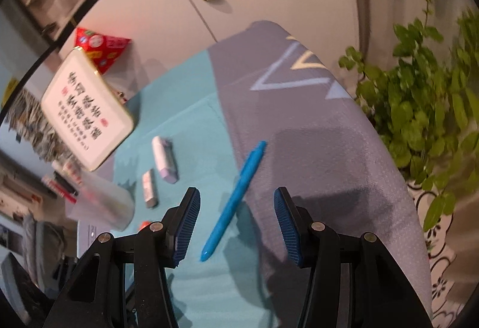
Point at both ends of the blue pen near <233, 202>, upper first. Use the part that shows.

<263, 140> and <202, 262>

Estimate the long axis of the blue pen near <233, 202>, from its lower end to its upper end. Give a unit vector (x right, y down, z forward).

(0.43, -0.88, 0.19)

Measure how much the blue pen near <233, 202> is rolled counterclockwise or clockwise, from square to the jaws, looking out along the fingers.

30° CW.

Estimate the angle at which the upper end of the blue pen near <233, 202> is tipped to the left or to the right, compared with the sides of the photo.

27° right.

